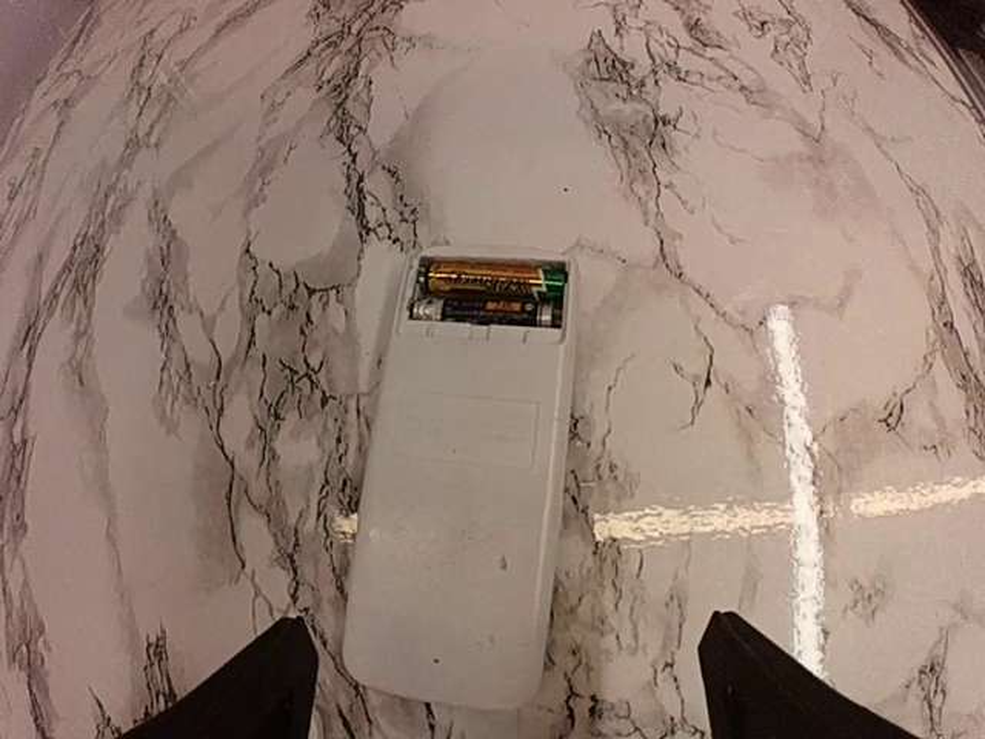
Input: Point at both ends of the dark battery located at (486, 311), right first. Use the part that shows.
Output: (561, 316) and (411, 307)
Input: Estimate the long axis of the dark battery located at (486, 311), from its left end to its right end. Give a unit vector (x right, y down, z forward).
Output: x=0.99, y=0.07, z=-0.13
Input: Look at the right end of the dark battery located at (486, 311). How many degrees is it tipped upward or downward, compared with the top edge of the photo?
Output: Downward by 3°.
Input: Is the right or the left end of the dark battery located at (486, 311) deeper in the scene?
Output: The left end.
